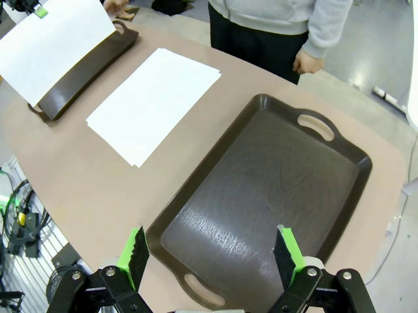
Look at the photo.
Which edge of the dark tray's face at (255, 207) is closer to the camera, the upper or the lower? lower
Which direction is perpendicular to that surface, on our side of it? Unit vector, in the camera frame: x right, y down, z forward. [-0.13, -0.40, -0.91]
